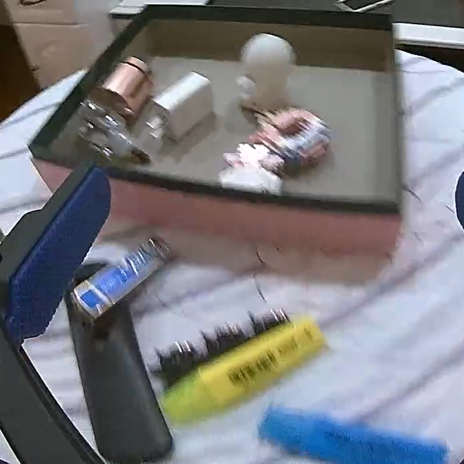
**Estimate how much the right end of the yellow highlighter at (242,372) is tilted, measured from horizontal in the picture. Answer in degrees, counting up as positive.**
27

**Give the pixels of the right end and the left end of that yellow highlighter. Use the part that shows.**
(319,327) and (161,409)

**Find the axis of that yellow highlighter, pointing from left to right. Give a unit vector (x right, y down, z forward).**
x=0.87, y=-0.47, z=0.14

